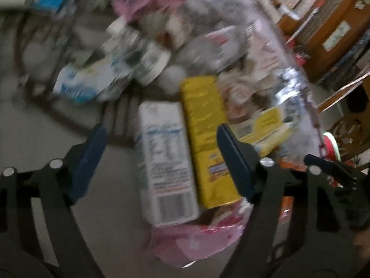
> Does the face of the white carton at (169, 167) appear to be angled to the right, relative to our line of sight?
Yes.
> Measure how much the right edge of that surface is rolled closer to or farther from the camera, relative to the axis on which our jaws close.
16° farther.
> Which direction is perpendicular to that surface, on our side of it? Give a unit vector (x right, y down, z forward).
[0.39, -0.26, -0.88]
